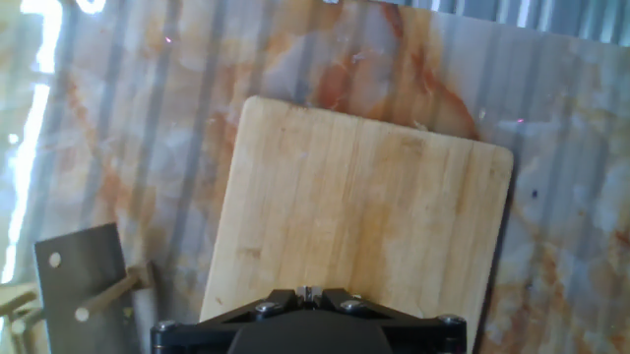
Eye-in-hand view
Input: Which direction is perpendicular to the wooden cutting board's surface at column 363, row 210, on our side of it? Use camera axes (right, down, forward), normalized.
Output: (0.05, 0.05, -1.00)
